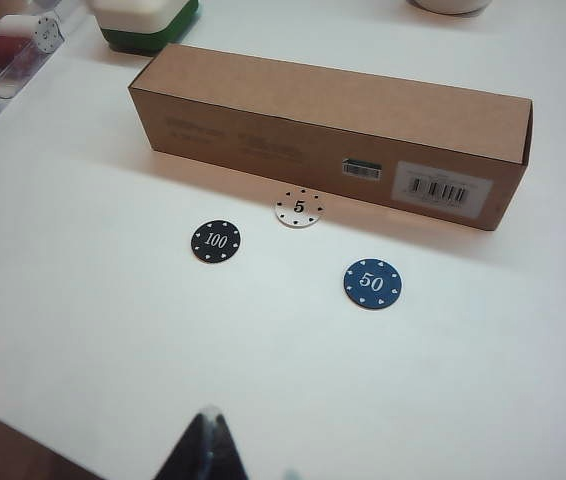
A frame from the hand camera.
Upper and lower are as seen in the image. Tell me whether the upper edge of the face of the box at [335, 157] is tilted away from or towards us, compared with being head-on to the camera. Towards.
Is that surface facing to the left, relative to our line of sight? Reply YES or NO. YES
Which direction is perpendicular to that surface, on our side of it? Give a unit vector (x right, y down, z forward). [-0.37, 0.76, -0.54]
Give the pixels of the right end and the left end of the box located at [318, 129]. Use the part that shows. [523, 174] and [129, 87]
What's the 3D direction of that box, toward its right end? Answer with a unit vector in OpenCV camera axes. [0.92, 0.29, -0.26]
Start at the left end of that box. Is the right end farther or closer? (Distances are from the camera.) Closer.
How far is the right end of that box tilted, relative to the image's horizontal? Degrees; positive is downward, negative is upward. 12
